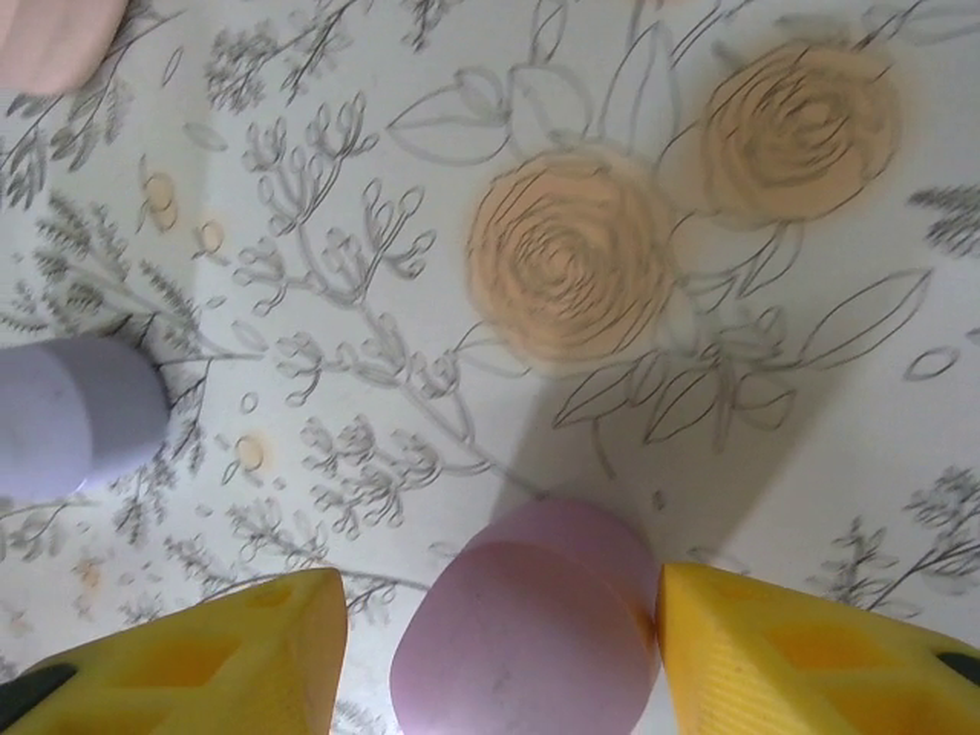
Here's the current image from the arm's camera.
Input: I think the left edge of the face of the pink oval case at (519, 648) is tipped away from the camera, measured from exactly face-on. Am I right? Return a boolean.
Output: True
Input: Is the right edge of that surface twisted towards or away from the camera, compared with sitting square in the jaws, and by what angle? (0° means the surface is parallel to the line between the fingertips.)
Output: Towards the camera by 20°.
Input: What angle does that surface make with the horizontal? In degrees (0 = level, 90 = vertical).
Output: 9°.
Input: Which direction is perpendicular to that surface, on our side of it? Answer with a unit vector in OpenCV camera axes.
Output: (-0.35, 0.05, -0.94)
